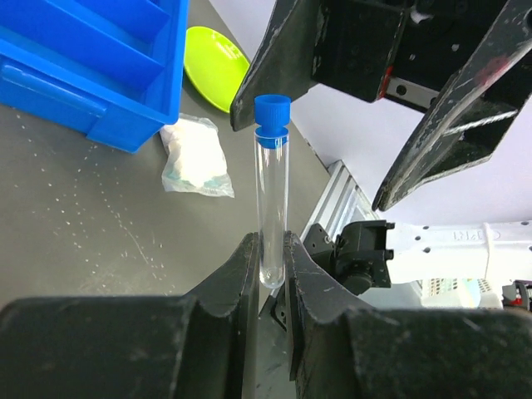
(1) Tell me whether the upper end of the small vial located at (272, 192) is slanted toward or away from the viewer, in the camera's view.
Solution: toward the viewer
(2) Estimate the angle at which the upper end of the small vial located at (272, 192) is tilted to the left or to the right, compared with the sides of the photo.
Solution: 0 deg
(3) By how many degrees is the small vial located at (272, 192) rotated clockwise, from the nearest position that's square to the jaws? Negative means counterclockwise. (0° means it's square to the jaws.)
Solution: 0
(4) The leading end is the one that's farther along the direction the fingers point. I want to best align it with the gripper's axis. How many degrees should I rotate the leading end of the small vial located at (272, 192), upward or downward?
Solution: turn it downward by 74 deg
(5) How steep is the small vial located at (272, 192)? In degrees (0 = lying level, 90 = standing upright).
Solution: 36 deg
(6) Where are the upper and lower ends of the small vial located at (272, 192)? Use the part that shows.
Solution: (272, 95) and (273, 288)
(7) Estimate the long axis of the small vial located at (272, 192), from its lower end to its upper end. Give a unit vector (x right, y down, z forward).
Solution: (-0.02, -0.84, -0.55)
